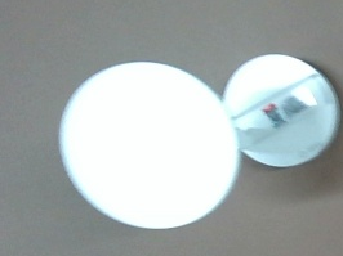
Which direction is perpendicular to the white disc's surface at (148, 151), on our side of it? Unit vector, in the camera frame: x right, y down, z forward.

[-0.31, 0.03, -0.95]

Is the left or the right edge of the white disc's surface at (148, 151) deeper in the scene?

Left

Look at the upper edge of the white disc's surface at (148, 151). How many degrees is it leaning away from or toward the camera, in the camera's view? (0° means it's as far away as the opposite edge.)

5° toward

